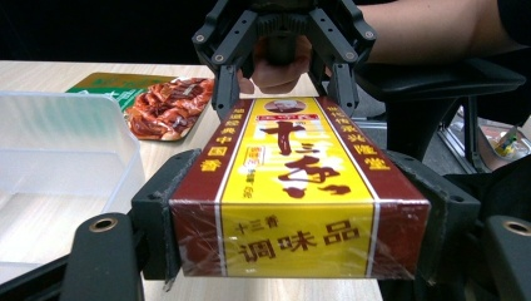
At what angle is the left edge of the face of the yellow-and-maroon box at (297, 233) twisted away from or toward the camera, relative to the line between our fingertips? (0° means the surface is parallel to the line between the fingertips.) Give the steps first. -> Normal (right, down, forward): (-0.02, 0.29, -0.96)
Line between the fingertips: (1.00, 0.00, 0.00)
Result: away by 1°
